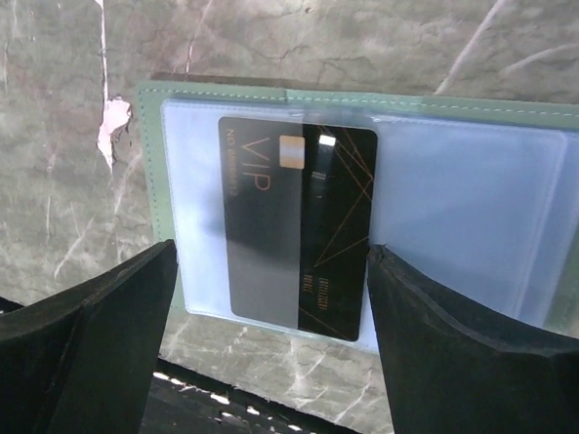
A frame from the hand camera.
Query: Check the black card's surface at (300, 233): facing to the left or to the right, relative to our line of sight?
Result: left
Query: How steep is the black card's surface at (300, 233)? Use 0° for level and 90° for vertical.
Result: 2 deg
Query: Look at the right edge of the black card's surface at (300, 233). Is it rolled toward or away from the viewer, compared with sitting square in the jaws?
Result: toward
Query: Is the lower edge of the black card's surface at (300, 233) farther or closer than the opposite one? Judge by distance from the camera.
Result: farther
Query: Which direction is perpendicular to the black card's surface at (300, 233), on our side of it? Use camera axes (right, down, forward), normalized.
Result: (-0.29, 0.46, -0.84)
